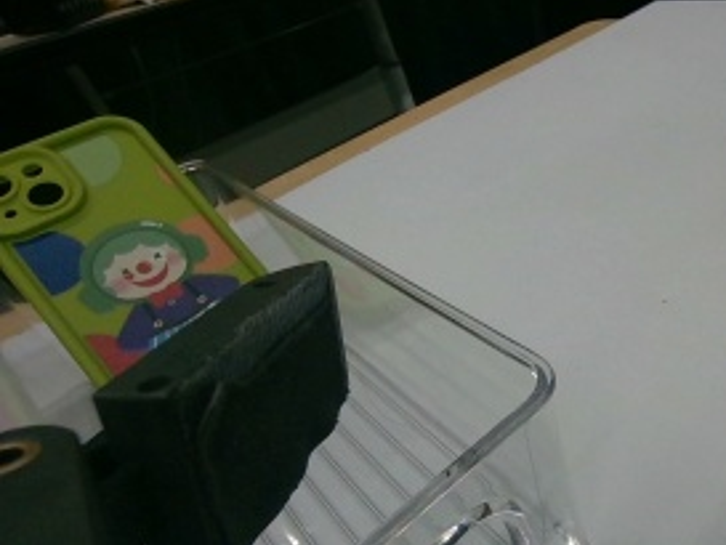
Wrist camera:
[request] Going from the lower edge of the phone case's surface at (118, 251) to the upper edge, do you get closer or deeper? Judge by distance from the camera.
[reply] Deeper
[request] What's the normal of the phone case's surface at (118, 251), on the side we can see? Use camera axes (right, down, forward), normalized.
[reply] [-0.05, -0.48, -0.88]
